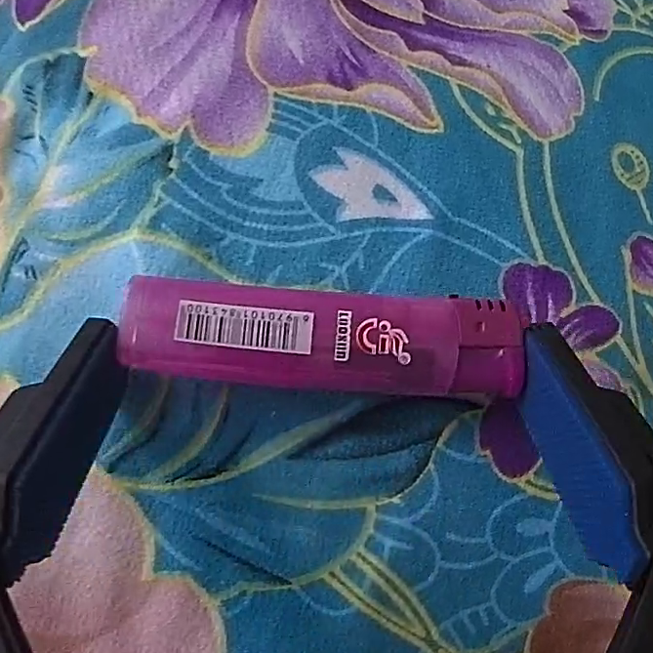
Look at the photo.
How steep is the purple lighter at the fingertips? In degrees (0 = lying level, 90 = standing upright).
2 degrees.
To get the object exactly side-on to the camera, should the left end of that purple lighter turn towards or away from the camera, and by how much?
Turn it away from the camera by 5 degrees.
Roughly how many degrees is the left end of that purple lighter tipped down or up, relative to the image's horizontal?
Up by 5 degrees.
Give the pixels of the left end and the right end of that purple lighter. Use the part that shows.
(119, 318) and (527, 354)
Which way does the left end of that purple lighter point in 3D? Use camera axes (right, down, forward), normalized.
x=-0.99, y=-0.09, z=-0.07
